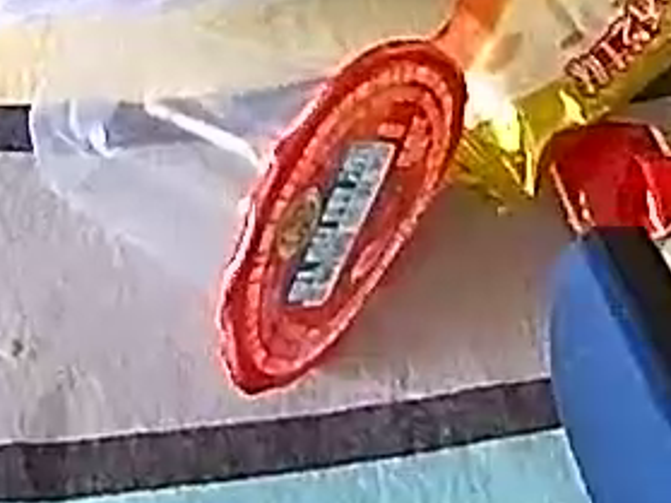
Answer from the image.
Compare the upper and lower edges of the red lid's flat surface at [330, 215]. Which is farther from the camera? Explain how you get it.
Normal (right, down, forward): x=0.79, y=0.44, z=-0.42
Result: Lower.

